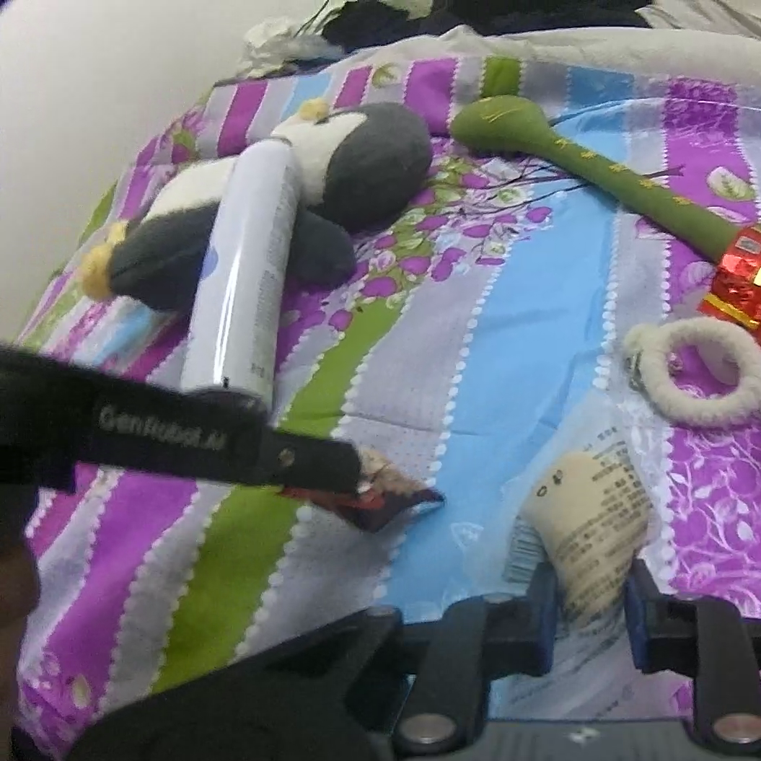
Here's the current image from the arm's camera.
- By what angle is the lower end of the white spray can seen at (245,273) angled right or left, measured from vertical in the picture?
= 11 deg left
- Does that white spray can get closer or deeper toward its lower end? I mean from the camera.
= closer
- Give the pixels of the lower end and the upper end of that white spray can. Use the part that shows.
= (226,410) and (279,139)
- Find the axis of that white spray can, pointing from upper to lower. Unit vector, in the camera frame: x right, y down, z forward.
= (0.02, 0.90, -0.44)
